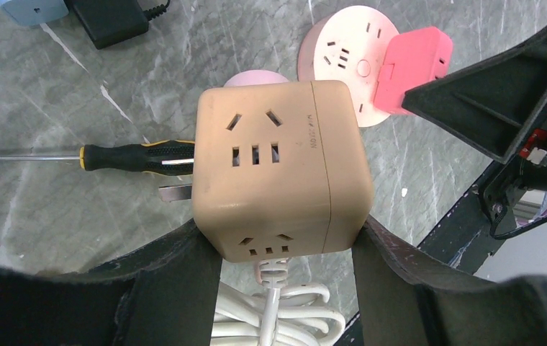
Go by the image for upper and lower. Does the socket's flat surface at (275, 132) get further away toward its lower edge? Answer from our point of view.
no

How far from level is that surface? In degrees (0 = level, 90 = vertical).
41 degrees

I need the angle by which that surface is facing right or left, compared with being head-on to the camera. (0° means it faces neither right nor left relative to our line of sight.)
left by 5 degrees

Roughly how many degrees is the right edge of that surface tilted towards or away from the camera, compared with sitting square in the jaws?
0 degrees

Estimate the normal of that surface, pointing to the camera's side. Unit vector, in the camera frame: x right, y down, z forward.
[-0.09, -0.39, -0.92]

